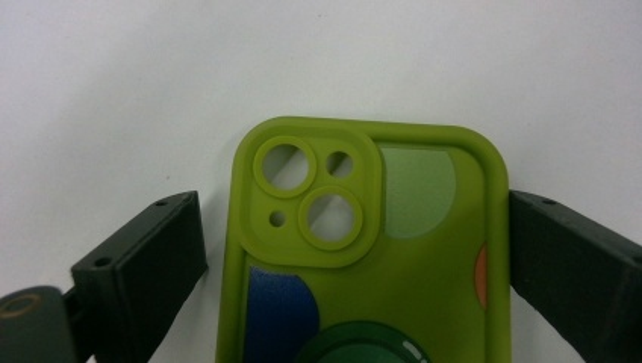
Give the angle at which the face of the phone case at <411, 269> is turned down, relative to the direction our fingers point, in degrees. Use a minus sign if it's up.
-24
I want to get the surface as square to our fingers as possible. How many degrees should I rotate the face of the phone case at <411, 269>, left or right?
turn it right by 1 degree
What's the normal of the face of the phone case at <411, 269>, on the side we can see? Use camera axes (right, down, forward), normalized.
(-0.02, -0.11, -0.99)
